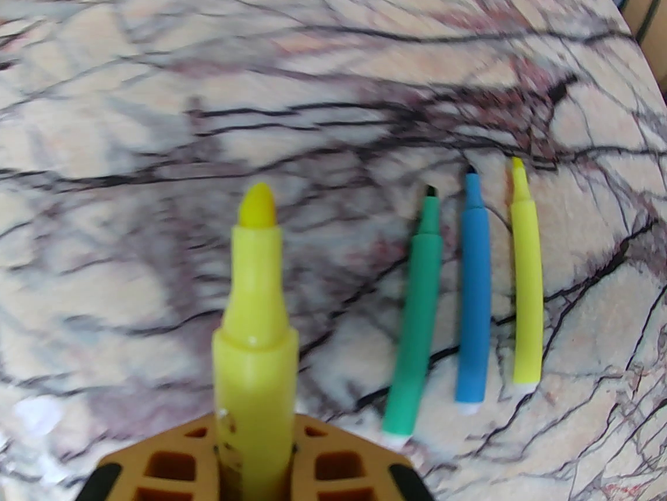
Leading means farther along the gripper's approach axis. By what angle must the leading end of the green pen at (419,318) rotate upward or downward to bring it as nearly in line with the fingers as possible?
Turn it down by 45 deg.
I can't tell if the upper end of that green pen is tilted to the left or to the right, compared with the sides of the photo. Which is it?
Right.
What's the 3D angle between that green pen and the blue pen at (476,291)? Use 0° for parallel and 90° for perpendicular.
6 deg.
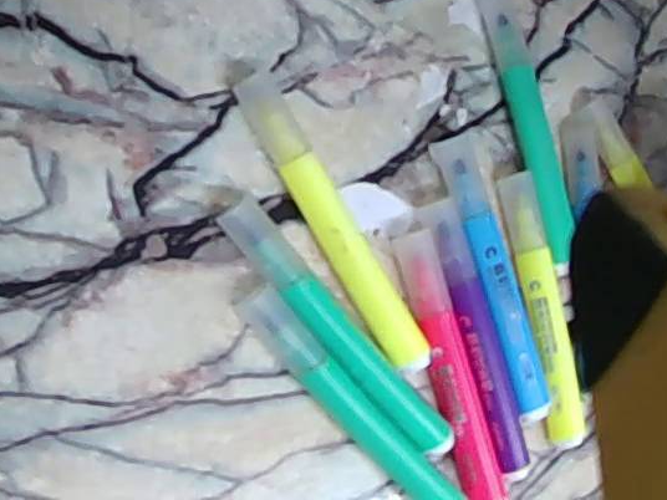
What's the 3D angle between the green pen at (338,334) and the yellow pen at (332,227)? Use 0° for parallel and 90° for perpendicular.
11 deg.
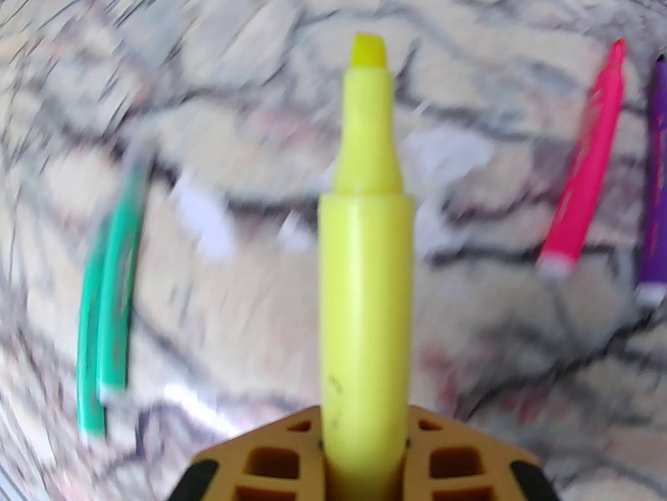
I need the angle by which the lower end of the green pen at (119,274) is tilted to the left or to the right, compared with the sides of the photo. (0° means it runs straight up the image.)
Left by 7 deg.
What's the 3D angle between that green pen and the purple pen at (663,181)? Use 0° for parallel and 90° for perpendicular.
15 deg.
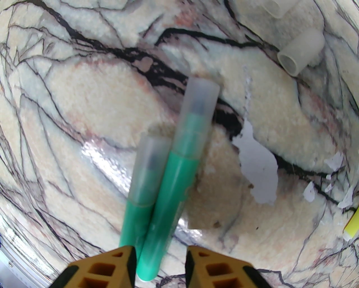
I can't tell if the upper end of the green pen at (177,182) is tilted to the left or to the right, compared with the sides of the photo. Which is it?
Right.
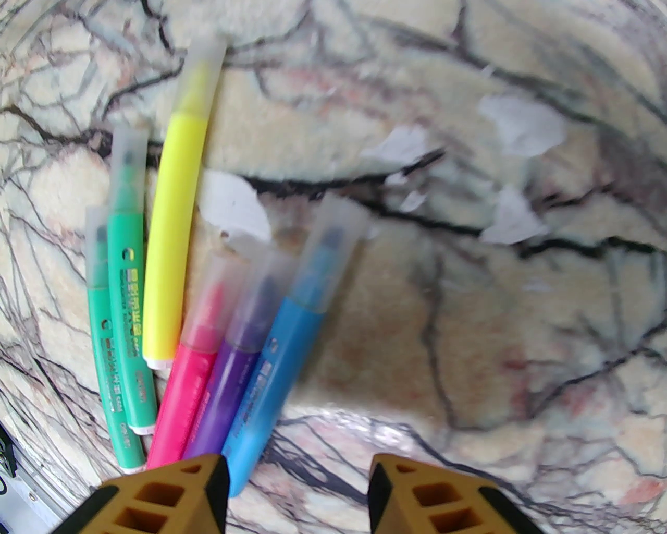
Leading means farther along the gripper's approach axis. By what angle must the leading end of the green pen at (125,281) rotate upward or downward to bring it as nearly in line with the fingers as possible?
Turn it down by 66 deg.
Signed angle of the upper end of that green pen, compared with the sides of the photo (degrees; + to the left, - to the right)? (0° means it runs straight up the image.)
3
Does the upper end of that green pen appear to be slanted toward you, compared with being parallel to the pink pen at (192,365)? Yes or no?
No.
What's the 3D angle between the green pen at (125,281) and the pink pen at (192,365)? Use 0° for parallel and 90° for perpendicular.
24 deg.
